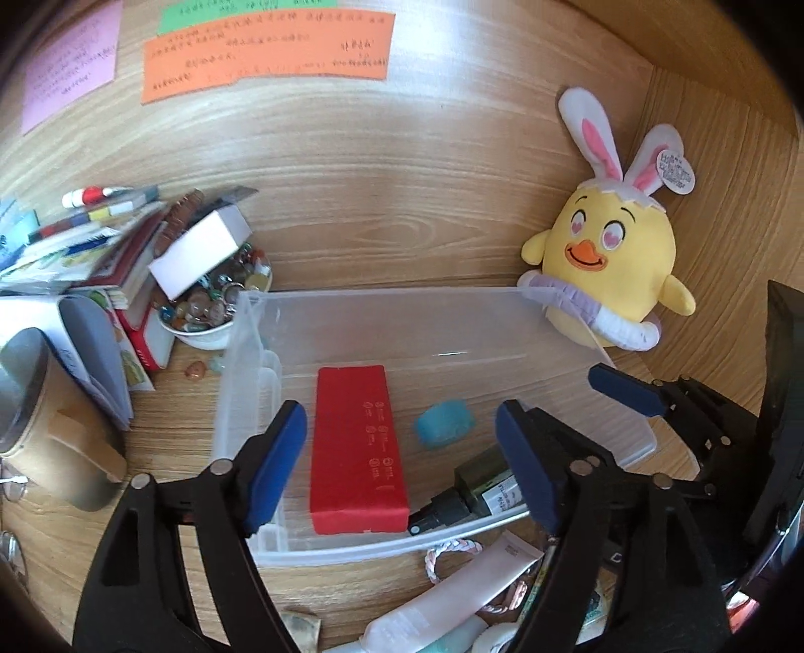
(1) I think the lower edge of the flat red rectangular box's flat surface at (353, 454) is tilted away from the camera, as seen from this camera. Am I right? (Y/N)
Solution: N
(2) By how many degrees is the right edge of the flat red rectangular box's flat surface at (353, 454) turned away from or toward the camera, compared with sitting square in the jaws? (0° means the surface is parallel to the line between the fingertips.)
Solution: 4° away
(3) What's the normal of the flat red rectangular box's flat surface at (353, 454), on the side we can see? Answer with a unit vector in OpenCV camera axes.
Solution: (0.08, -0.85, -0.52)
